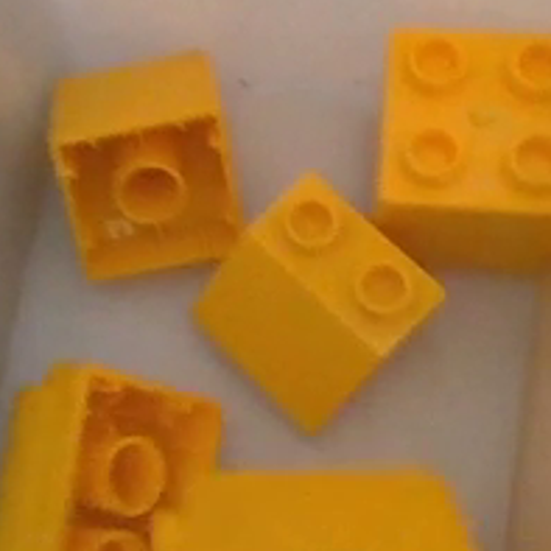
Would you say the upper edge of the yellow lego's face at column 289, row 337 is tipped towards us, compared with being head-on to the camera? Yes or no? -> yes
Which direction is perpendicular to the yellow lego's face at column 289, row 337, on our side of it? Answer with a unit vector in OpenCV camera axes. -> (-0.51, 0.47, -0.72)
